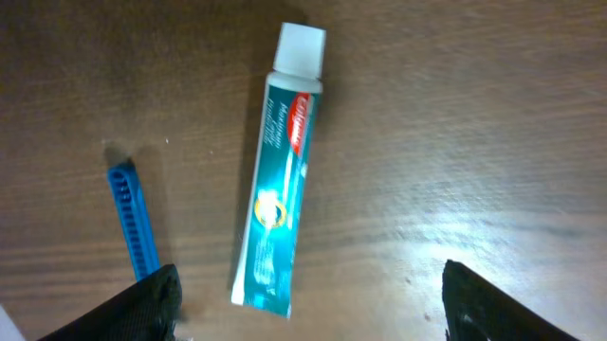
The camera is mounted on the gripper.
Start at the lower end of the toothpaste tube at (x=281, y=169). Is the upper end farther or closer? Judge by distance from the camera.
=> closer
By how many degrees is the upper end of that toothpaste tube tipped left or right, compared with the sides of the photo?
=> 7 degrees right
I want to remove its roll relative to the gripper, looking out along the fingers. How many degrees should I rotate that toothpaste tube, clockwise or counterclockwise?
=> turn it 8 degrees counterclockwise
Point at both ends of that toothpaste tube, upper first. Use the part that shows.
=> (x=299, y=24) and (x=262, y=314)
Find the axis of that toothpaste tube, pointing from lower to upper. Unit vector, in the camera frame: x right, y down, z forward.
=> [0.14, -0.90, -0.41]
